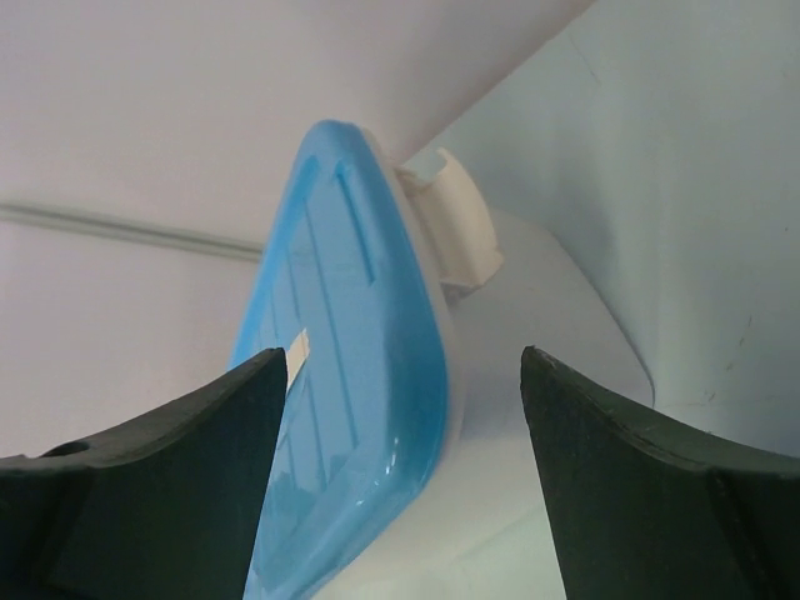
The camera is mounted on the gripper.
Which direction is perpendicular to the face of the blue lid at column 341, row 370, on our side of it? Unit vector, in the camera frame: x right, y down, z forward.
[-0.87, -0.13, -0.48]

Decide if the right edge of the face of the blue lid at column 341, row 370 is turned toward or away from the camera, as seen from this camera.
toward

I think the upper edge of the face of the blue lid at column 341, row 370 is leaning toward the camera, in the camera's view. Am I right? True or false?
false

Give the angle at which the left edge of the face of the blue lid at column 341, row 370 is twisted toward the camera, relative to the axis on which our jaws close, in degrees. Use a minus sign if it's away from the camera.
-59

